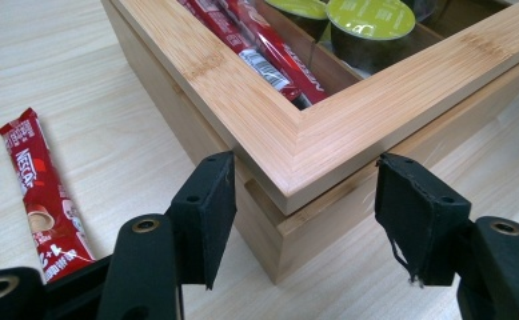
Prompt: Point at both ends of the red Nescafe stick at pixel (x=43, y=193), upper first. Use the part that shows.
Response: (x=14, y=110) and (x=71, y=273)

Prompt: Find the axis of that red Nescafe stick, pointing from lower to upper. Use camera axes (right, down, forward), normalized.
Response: x=-0.58, y=-0.63, z=0.51

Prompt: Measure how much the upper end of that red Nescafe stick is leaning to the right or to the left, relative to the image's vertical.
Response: To the left by 19 degrees

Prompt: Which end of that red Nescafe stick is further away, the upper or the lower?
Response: The upper end

